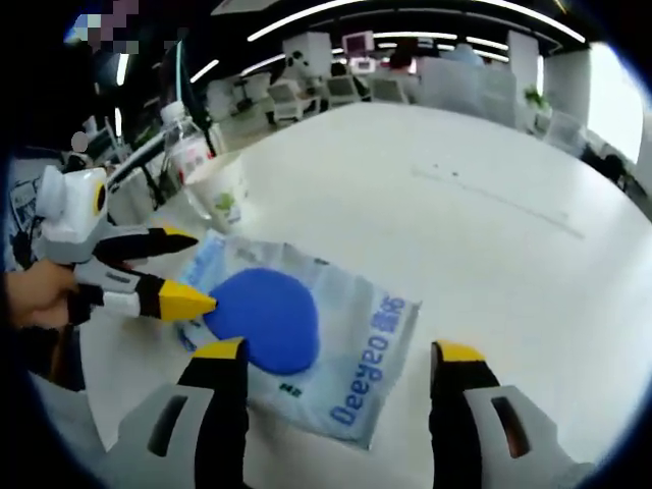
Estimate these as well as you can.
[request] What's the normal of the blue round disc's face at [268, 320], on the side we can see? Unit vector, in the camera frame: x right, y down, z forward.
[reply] x=-0.19, y=-0.67, z=-0.72
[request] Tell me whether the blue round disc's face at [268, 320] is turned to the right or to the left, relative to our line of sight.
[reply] Left
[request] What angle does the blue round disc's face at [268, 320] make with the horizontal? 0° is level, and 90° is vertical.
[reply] 2°
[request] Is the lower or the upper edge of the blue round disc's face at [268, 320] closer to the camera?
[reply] Lower
